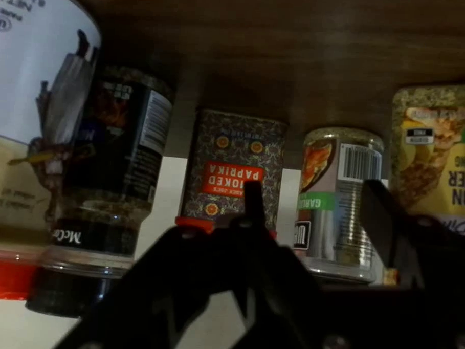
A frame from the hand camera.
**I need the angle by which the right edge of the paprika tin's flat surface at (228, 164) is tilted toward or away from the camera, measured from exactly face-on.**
3 degrees away

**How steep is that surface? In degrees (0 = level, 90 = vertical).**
89 degrees

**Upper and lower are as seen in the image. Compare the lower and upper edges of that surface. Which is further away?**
Upper

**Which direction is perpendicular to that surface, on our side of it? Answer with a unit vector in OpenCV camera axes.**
x=0.06, y=-0.22, z=-0.97

